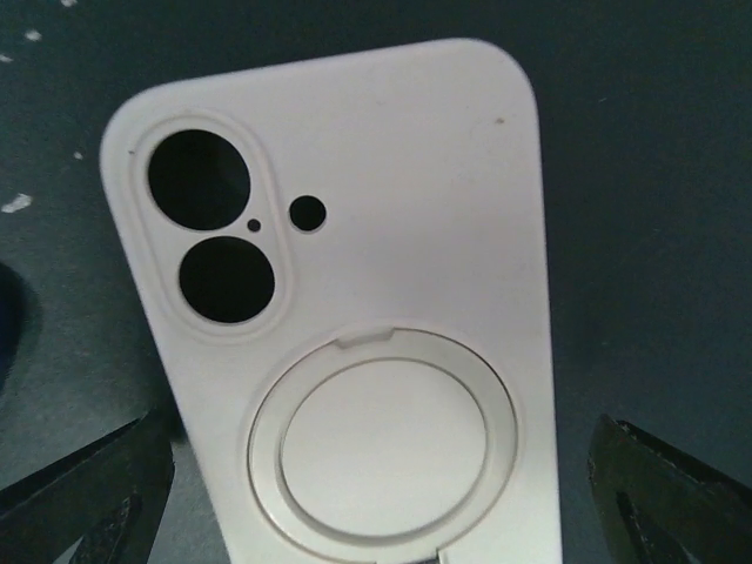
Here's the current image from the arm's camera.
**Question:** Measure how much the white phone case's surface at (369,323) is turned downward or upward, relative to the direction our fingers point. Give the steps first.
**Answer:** Normal (right, down, forward): (0.20, 0.26, -0.94)
Fingers: (0.02, -0.42, 0.91)
Result: upward by 10 degrees

